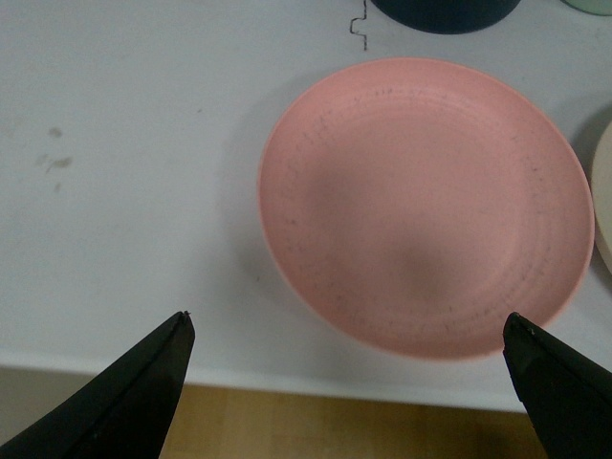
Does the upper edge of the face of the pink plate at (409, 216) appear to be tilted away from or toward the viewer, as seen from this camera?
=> away from the viewer
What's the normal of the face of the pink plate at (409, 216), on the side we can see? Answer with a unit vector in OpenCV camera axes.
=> (0.03, -0.35, -0.94)
